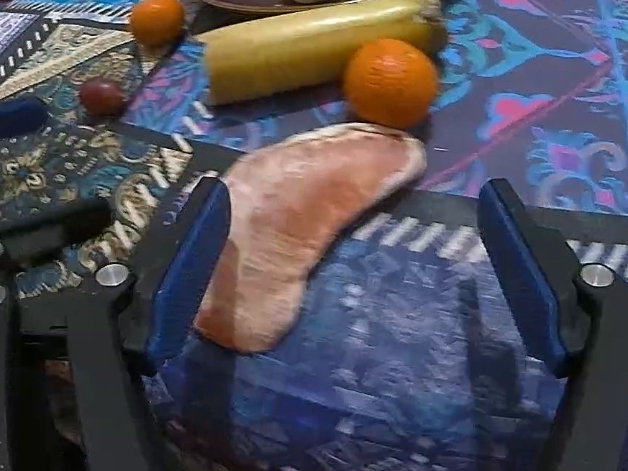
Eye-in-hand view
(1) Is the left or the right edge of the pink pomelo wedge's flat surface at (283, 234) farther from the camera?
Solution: the right edge
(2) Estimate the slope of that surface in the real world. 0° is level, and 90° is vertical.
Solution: 31°
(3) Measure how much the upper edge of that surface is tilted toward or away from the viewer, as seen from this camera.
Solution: 5° away from the viewer
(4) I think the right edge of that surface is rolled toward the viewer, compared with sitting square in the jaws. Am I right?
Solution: no
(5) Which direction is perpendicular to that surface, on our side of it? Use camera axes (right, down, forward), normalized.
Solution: x=0.24, y=-0.09, z=-0.97
